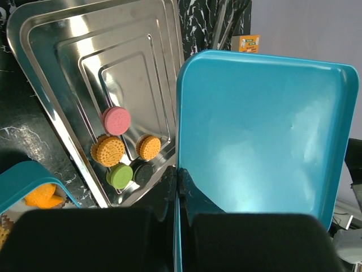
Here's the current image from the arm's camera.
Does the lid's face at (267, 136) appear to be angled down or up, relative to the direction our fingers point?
up
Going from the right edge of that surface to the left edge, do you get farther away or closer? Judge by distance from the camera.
closer
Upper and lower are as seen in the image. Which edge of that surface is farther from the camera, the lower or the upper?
lower
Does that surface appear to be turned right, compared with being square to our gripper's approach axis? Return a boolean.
true
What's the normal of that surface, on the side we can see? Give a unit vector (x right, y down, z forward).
(0.37, 0.22, -0.90)
